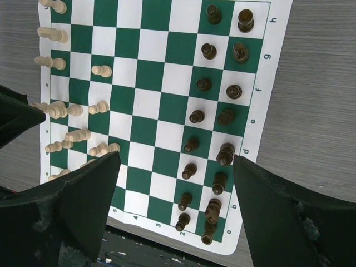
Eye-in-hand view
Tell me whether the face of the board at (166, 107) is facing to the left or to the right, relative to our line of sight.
left
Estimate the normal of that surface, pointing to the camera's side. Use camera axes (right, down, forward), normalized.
x=-0.31, y=0.17, z=-0.94
